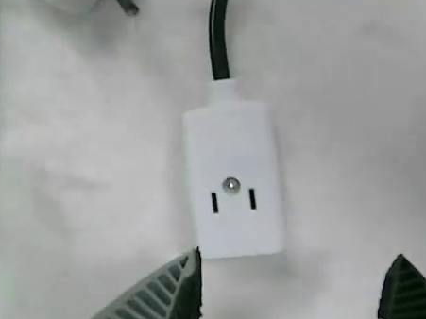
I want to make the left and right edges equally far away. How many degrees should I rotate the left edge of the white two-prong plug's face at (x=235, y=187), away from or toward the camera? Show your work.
Normal (right, down, forward): (-0.19, 0.12, -0.97)
Result: Turn it toward the camera by 8 degrees.
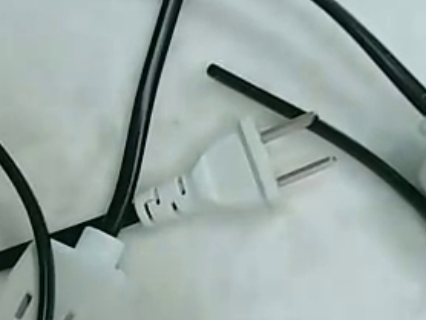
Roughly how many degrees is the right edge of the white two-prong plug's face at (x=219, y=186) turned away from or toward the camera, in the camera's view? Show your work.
Normal (right, down, forward): (-0.33, -0.15, -0.93)
Result: Toward by 19 degrees.
